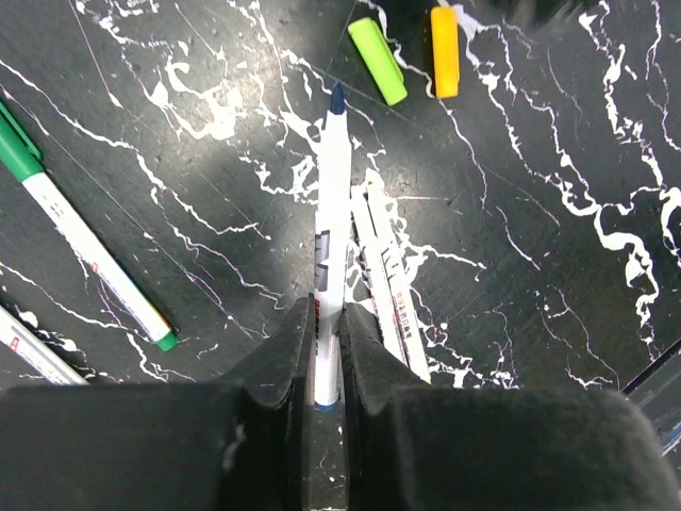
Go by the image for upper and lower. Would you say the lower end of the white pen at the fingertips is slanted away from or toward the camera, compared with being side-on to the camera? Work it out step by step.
Ends: lower <324, 409>; upper <339, 83>
Axis, upper to lower (right, down, forward): [-0.05, 0.83, 0.55]
Result: away
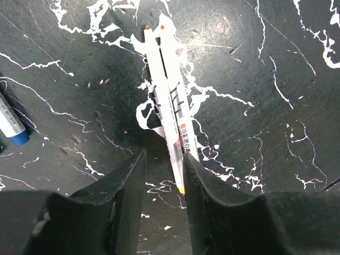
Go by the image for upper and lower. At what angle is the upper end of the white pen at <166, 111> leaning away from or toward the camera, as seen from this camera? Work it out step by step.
Ends: upper <147, 25>; lower <184, 193>
Axis, lower to upper (right, down, forward): [-0.19, -0.88, -0.44]
Result: 25° toward
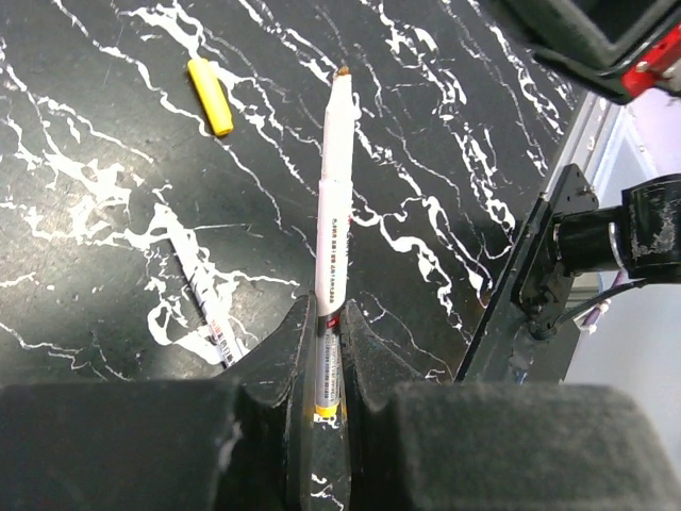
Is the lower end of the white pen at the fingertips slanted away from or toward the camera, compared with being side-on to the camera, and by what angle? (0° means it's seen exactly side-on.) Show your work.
Ends: lower <323, 417>; upper <343, 67>
Axis, upper to lower (right, down, forward): [-0.06, 0.91, 0.41]
Result: 27° away
